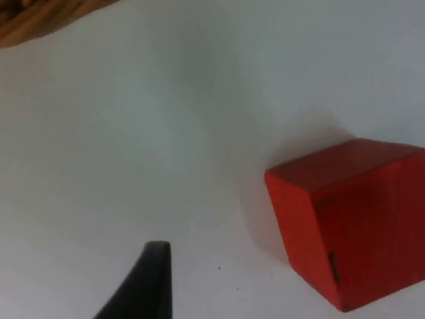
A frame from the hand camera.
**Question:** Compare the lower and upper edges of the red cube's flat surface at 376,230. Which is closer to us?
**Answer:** The upper edge.

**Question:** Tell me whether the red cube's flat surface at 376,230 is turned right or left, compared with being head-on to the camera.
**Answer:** Right.

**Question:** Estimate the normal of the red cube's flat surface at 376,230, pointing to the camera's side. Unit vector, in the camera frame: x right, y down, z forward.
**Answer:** x=0.23, y=0.12, z=-0.96

